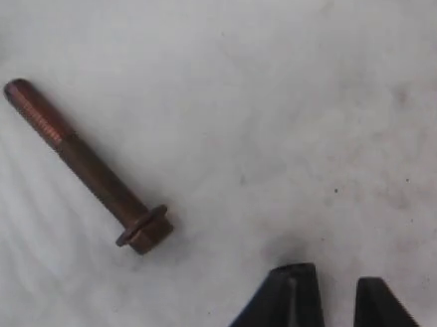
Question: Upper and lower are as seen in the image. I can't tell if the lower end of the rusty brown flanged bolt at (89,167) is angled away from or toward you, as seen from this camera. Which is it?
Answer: Toward.

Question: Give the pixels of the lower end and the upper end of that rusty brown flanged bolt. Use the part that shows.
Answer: (158,243) and (11,81)

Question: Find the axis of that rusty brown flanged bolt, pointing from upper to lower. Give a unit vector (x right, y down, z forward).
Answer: (0.65, 0.74, -0.17)

